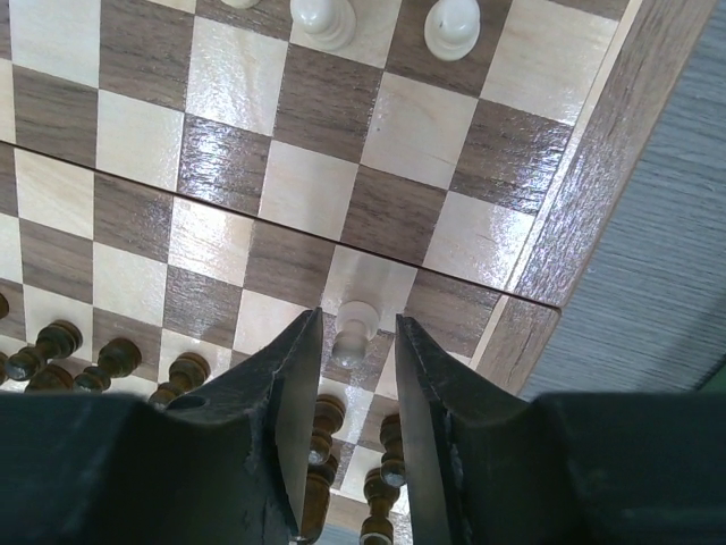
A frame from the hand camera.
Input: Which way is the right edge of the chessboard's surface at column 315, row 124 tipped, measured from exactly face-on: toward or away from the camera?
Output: toward the camera
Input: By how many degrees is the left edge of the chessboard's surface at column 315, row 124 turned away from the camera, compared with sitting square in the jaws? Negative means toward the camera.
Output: 7
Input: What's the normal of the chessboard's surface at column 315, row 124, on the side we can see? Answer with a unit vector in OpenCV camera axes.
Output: [-0.12, 0.37, -0.92]
